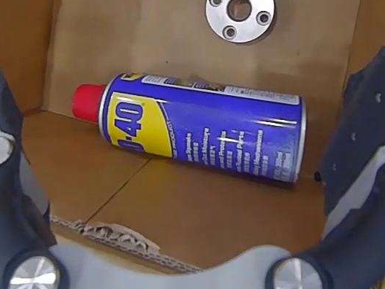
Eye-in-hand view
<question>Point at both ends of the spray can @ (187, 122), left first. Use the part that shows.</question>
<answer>(72, 99) and (304, 143)</answer>
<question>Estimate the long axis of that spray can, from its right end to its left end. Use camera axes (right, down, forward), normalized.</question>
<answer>x=-0.96, y=-0.19, z=0.21</answer>
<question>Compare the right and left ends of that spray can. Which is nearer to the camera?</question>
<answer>right</answer>
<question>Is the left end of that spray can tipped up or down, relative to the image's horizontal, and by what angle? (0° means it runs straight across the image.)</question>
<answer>up by 11°</answer>
